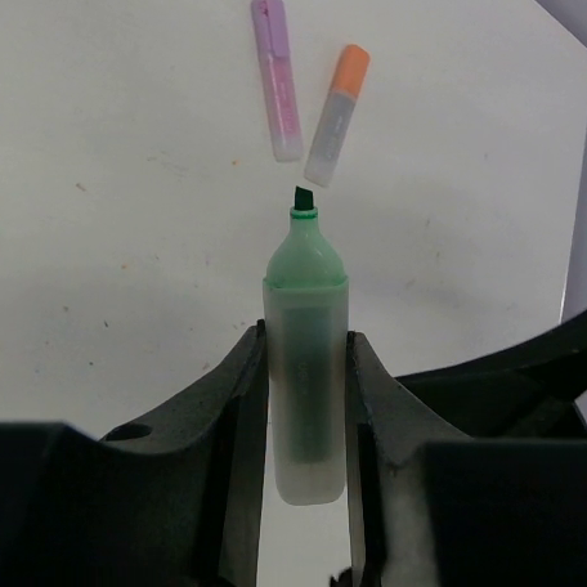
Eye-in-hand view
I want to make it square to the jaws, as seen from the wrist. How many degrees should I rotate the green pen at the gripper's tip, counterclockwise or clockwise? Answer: 0 deg
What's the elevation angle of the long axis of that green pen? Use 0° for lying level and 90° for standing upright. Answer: 12 deg
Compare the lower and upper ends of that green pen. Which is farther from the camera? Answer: the lower end
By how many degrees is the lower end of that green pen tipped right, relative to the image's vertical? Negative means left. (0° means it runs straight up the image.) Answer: 1
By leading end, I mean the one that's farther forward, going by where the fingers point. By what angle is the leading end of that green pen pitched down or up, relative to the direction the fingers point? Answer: up by 60 deg
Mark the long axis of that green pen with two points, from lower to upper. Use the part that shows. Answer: (310, 504) and (305, 188)
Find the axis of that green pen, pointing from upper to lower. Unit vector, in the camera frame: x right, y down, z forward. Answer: [0.02, 0.93, 0.37]
